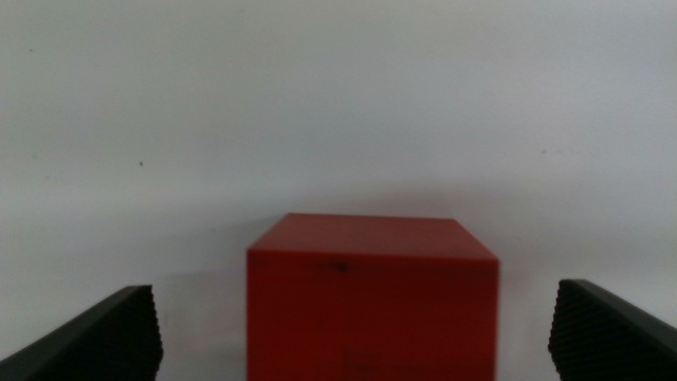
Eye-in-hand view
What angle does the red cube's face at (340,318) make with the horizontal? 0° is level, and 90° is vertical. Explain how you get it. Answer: Normal (right, down, forward): (-0.04, 0.10, -0.99)
Up: (-0.03, 0.10, -0.99)
Result: 1 degree.
